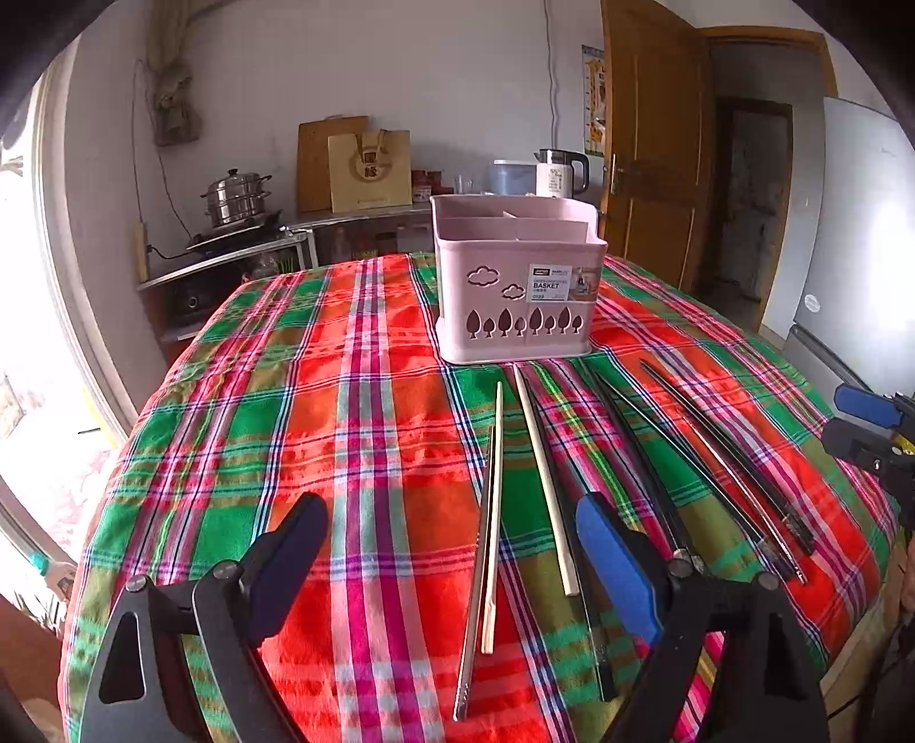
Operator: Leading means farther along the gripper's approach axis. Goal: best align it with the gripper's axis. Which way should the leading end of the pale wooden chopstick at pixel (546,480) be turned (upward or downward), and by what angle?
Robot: turn it downward by 23°
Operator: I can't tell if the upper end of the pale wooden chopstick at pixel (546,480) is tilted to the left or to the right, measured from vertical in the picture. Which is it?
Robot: to the left
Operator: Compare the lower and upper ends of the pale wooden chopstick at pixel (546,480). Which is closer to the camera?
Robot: the lower end
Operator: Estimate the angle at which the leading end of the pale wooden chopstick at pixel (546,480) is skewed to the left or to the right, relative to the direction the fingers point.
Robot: to the left by 1°
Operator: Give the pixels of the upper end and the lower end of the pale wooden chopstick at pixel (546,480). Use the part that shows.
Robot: (514,364) and (572,596)
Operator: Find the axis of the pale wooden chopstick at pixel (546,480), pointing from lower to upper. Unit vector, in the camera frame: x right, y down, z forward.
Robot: x=-0.03, y=-0.56, z=0.83
